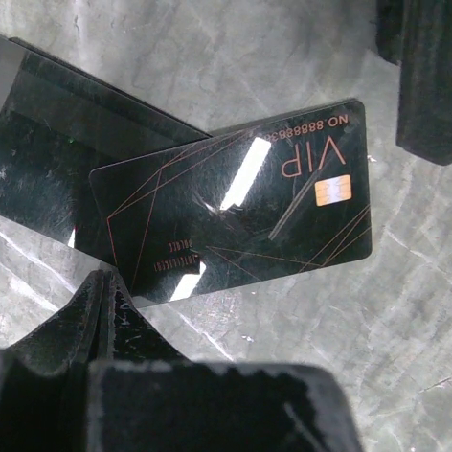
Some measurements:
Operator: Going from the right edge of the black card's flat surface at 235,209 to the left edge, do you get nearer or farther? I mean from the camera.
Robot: Nearer
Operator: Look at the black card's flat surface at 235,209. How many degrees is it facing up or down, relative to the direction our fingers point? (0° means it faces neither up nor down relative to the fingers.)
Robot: Up by 28°
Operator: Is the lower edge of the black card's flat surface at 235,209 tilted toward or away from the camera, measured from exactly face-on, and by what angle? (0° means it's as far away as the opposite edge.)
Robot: Away by 20°
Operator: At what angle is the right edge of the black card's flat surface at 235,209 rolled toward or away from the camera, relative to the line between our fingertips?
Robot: Toward by 3°
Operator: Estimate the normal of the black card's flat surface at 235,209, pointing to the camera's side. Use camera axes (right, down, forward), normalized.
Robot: (0.16, 0.37, -0.91)
